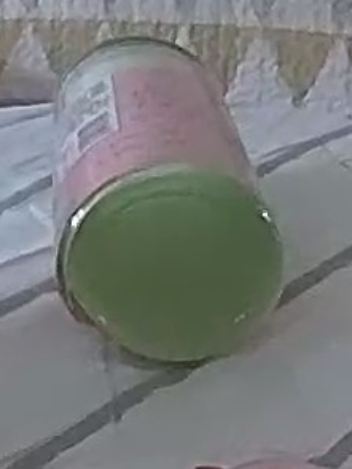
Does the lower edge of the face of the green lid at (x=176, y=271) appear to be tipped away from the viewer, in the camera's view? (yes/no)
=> yes
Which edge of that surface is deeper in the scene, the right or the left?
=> the right edge
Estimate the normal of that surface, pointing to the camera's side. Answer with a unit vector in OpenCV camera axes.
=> [0.14, 0.39, -0.91]
